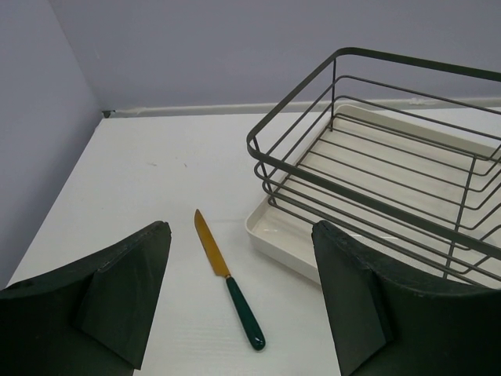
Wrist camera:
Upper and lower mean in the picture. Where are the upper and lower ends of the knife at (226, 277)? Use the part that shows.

(193, 211) and (263, 348)

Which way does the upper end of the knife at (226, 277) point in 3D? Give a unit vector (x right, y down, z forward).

x=-0.45, y=-0.60, z=0.66

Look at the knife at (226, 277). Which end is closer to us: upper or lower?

the lower end

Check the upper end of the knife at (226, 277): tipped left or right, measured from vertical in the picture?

left

